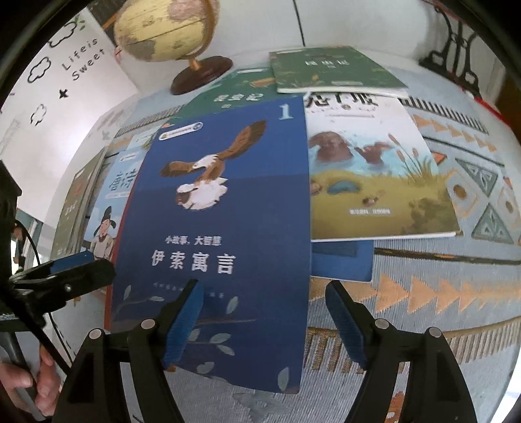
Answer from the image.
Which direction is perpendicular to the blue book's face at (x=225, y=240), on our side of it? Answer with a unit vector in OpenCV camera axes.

x=-0.23, y=-0.39, z=-0.89

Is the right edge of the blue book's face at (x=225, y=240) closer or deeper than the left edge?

closer

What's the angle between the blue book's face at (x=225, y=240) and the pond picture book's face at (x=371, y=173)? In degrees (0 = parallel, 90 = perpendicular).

3°

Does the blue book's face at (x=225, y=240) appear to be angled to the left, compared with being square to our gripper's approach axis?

yep

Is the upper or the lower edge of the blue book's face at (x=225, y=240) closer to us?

lower

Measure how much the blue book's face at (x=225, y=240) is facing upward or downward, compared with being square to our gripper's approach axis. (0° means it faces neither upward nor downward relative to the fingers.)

34° up

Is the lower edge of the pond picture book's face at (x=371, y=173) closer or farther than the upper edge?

closer

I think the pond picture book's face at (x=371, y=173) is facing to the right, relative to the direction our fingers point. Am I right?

nope

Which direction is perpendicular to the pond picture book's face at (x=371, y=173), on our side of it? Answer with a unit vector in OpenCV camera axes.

x=-0.24, y=-0.43, z=-0.87

